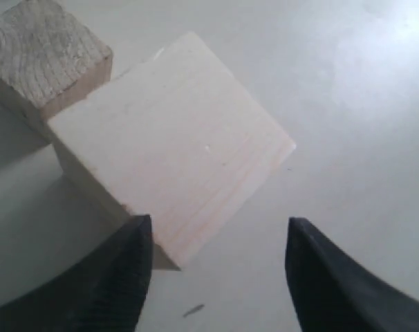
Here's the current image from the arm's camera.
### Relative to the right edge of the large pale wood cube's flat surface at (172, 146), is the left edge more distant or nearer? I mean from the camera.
Nearer.

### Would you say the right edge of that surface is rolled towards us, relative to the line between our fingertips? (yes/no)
No.

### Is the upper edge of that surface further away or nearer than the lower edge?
Further away.

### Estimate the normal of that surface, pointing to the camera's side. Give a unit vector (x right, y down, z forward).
(0.29, -0.25, -0.92)

